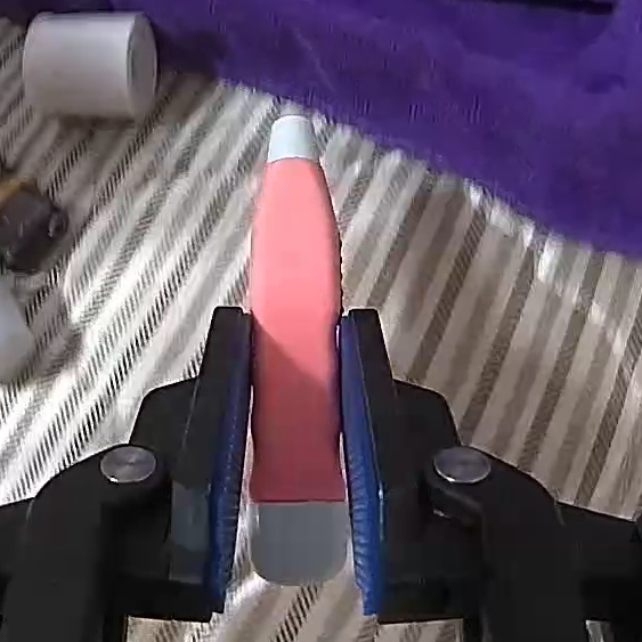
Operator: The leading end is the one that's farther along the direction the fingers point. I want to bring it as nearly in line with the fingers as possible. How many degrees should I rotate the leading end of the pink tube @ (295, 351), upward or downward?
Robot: turn it down by 46 degrees
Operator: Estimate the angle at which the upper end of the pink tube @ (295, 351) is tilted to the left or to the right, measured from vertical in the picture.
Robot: left by 1 degree
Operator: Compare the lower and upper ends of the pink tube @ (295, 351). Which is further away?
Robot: upper
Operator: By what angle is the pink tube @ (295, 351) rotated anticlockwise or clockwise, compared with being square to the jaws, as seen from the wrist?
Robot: anticlockwise by 1 degree
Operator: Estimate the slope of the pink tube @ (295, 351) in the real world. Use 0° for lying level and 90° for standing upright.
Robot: 2 degrees
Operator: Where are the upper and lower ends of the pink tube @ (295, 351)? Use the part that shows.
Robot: (292, 114) and (298, 585)
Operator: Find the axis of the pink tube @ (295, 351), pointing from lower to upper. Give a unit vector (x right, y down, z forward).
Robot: (-0.03, -0.96, 0.27)
